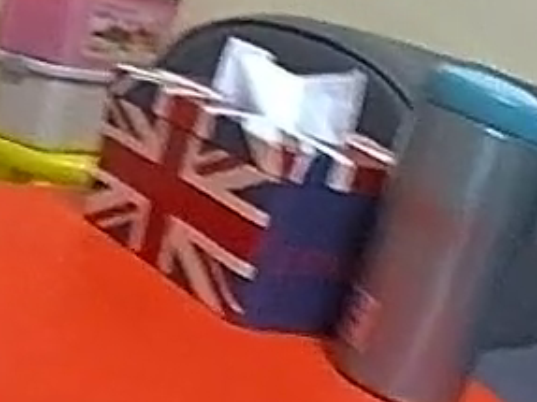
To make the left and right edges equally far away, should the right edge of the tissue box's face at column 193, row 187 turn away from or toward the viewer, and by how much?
turn it away from the viewer by 56°
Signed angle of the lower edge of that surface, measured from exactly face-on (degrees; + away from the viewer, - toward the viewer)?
-8
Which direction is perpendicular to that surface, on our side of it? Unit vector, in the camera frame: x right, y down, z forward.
(-0.78, -0.09, -0.61)
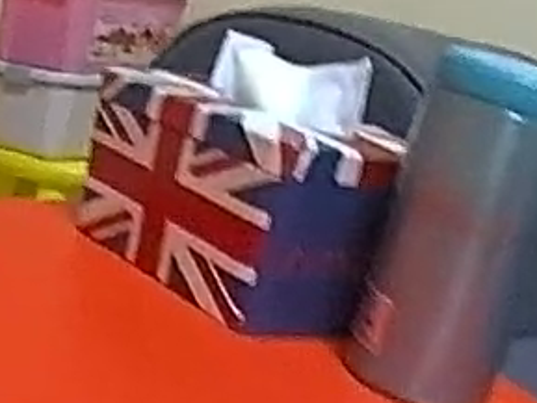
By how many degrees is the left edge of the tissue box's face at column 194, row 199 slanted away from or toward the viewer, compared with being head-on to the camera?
away by 56°
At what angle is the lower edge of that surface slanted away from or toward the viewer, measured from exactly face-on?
toward by 3°
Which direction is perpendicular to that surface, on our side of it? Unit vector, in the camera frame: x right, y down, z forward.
(-0.80, -0.05, -0.60)
